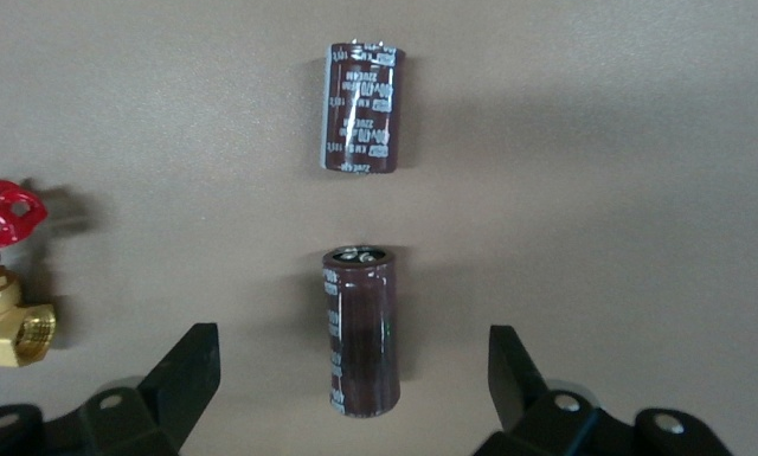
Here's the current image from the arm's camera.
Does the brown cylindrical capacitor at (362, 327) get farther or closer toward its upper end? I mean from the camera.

Closer.

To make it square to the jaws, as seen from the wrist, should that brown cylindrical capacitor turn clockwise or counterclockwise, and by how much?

Turn it CW by 1 degree.

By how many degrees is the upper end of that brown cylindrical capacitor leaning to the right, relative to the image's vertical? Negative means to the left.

-3

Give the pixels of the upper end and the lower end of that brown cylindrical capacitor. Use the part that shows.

(358, 246) and (366, 417)

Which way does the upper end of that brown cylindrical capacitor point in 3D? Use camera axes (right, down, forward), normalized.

(-0.04, -0.98, -0.19)

